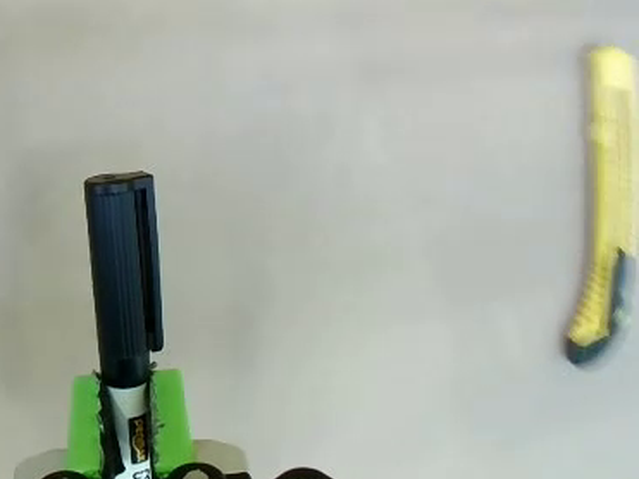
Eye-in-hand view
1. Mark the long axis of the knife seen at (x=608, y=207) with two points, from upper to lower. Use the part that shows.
(x=602, y=47) and (x=593, y=367)
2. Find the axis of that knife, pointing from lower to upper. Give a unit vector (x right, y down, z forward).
[-0.10, -0.94, -0.33]
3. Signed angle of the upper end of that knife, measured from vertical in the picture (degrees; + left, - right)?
-2
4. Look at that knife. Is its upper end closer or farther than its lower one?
closer
